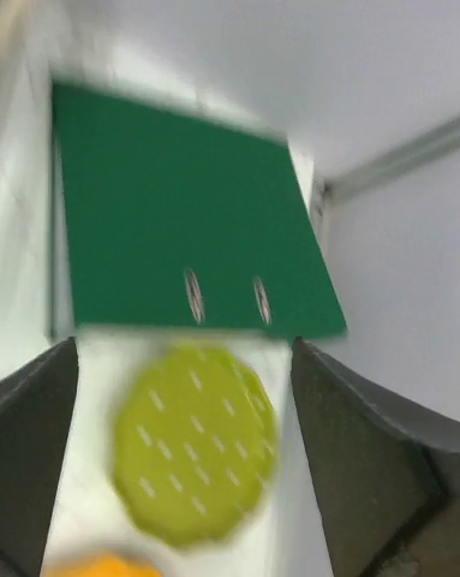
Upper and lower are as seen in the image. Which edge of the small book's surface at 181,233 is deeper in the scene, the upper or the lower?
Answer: upper
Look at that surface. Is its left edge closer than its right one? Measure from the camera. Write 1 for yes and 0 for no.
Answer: 1
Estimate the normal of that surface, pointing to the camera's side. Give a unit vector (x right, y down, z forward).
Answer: [0.55, -0.45, -0.70]
